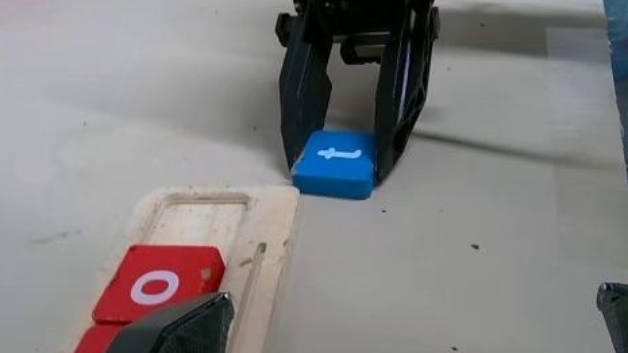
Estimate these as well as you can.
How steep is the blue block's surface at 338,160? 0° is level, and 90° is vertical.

3°

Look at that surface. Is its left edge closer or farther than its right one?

farther

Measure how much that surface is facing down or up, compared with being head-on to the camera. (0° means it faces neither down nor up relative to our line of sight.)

54° up

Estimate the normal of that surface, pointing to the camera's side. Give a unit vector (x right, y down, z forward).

(-0.14, -0.79, -0.60)

